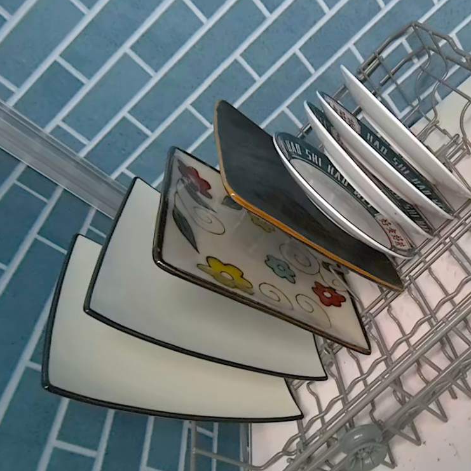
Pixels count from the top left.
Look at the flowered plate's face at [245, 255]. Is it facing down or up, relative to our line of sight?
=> Up
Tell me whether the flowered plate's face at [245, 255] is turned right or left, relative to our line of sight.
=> Right
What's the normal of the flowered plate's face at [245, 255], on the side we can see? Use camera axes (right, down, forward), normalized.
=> (0.54, -0.72, -0.44)
